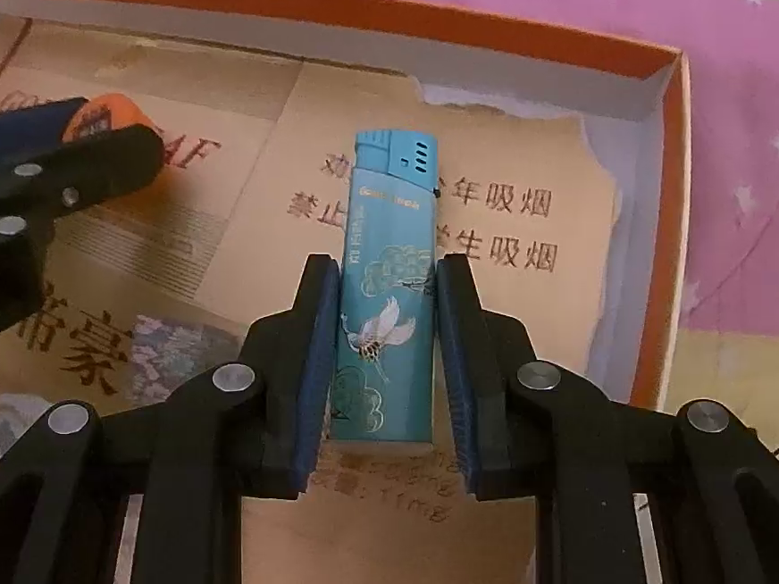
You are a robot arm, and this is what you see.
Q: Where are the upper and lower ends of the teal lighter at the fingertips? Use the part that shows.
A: (393, 130) and (383, 443)
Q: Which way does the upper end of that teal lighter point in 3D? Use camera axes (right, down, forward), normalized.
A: [0.03, -0.95, 0.30]
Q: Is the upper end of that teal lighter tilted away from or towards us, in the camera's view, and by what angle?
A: 20° away from us.
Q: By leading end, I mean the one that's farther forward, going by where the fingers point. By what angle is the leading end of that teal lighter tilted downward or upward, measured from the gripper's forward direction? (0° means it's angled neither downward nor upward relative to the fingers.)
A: 41° upward.
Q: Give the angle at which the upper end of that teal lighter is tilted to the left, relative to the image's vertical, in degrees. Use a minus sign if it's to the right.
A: -2
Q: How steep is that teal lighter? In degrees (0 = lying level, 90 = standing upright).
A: 4°.
